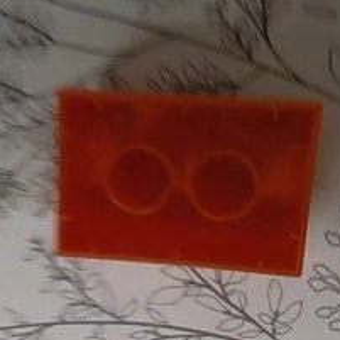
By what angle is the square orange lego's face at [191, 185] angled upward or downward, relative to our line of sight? 7° down
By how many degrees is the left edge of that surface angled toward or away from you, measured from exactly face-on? 4° away
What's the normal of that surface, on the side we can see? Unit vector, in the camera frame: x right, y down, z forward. (-0.11, 0.10, -0.99)
